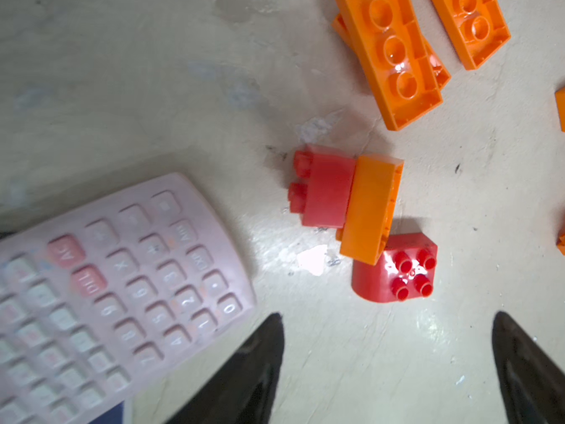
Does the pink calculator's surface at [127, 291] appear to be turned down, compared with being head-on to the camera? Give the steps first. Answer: Normal (right, down, forward): (0.12, 0.31, -0.94)
Result: Yes.
